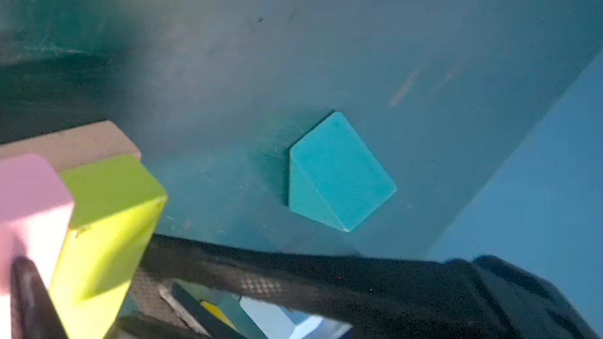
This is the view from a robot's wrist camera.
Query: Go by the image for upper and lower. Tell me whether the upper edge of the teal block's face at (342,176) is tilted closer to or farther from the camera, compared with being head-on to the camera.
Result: closer to the camera
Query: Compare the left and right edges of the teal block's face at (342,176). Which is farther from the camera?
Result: the right edge
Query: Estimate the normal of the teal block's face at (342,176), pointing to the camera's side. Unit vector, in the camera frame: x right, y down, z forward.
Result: (0.48, 0.14, -0.86)
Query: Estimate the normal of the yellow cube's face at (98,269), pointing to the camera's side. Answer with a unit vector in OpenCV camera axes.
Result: (0.76, 0.59, -0.26)
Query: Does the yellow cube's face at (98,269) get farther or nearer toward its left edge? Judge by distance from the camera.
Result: nearer
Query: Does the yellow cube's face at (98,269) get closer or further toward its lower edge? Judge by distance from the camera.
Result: further
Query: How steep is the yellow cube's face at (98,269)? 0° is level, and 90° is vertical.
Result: 2°
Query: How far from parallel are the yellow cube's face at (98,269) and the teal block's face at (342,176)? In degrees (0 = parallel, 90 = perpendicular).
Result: 47°
